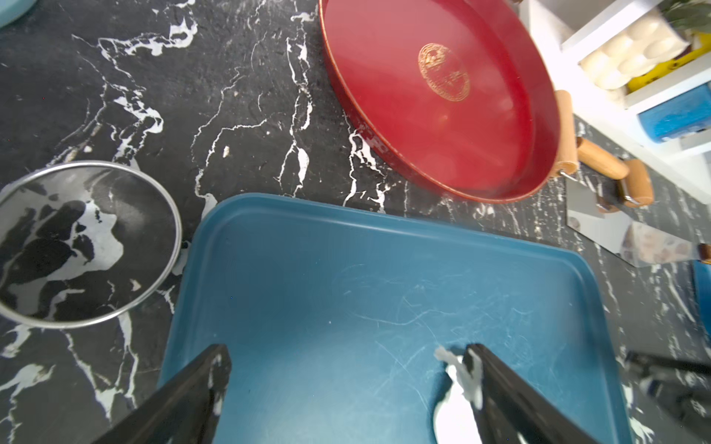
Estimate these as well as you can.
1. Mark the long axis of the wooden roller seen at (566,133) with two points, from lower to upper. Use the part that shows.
(567,176) and (565,88)
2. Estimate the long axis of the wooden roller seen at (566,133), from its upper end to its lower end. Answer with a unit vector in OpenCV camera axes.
[-0.31, 0.88, -0.37]
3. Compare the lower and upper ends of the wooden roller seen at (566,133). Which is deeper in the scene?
Upper.
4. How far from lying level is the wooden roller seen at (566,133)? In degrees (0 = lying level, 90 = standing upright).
0 degrees.
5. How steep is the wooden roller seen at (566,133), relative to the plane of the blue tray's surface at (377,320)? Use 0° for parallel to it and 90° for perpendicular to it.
0 degrees.
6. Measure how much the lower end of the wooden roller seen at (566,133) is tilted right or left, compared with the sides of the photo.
Right by 2 degrees.
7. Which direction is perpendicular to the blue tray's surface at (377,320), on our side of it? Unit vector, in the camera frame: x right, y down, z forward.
[0.37, -0.25, -0.90]
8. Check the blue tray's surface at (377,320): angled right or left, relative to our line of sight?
Right.
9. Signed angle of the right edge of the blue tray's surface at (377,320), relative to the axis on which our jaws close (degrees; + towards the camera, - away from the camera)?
-20
